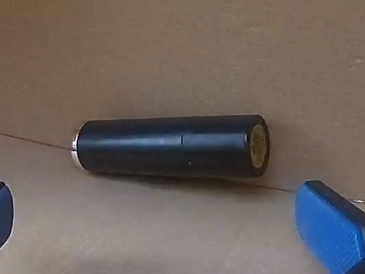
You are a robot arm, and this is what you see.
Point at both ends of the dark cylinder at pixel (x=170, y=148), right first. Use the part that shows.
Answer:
(x=269, y=145) and (x=72, y=149)
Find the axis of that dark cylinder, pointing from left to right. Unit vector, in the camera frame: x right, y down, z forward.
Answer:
[0.93, -0.03, -0.36]
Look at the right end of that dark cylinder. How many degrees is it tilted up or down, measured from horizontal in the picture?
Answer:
1 deg up
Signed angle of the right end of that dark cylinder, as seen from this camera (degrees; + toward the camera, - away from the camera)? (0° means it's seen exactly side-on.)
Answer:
24
